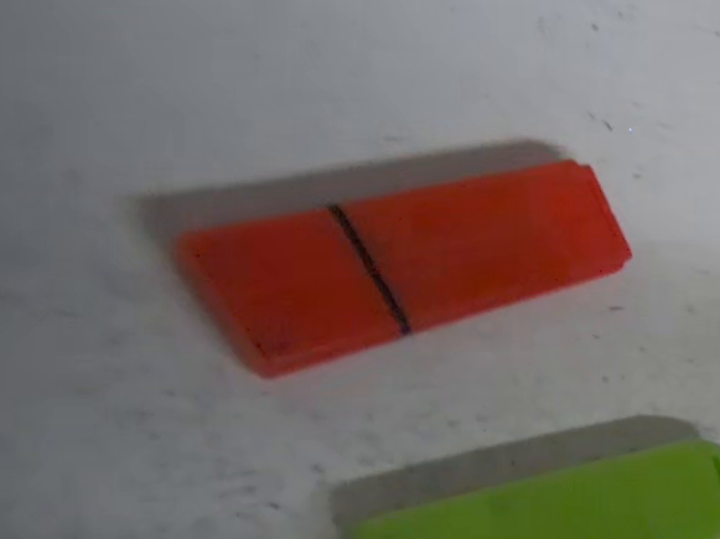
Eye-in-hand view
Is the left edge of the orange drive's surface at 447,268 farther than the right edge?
no
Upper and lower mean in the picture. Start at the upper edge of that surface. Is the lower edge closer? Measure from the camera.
yes
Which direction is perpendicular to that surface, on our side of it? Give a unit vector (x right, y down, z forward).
x=0.29, y=-0.23, z=-0.93
